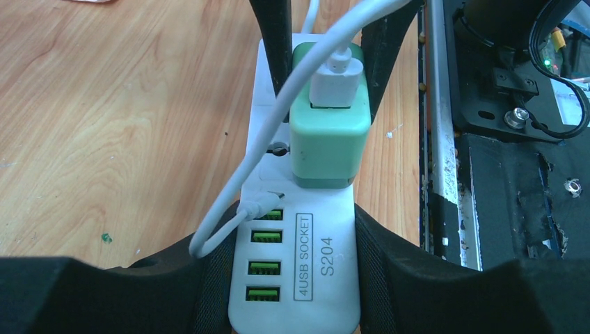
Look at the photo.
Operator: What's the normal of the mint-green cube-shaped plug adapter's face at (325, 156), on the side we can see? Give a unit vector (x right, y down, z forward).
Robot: x=-0.05, y=0.85, z=-0.52
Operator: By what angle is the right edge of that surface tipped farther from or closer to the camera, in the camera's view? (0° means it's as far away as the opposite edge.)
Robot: 0 degrees
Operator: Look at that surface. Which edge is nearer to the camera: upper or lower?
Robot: the upper edge
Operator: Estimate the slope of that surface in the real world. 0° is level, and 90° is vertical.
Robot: 87 degrees
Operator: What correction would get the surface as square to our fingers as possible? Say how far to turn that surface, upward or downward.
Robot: turn it upward by 9 degrees
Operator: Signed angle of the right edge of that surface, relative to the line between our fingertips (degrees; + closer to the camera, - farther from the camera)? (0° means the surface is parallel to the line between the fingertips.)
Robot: 1
